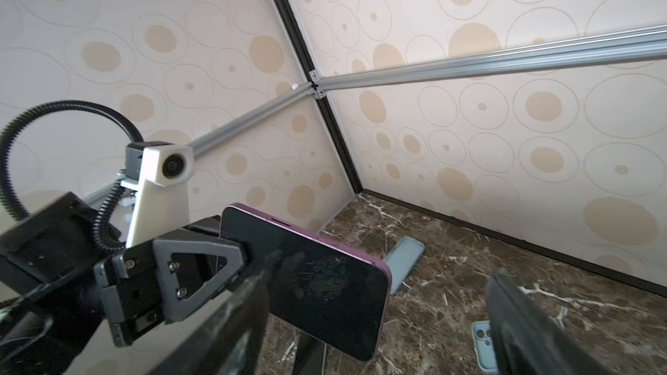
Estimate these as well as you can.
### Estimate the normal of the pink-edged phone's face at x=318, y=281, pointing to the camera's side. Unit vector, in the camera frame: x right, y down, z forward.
(-0.48, 0.22, -0.85)

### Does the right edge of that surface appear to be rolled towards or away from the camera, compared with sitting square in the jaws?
towards

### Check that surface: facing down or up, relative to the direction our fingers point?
up

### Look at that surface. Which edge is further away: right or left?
left

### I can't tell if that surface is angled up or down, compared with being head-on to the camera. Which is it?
down

